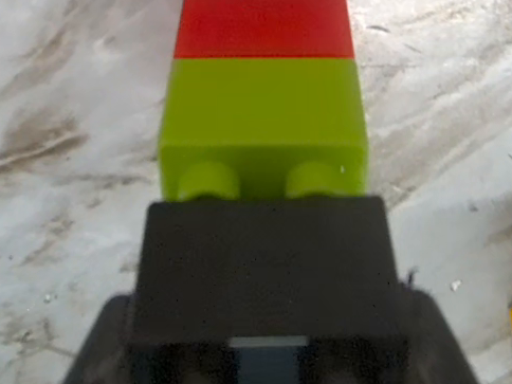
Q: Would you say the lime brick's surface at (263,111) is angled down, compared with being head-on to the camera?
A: Nope.
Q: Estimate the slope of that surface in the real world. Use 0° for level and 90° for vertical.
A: 90 degrees.
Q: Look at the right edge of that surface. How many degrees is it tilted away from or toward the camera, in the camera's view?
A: 1 degree toward the camera.
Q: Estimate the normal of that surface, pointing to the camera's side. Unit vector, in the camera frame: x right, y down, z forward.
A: (-0.02, -0.68, -0.73)
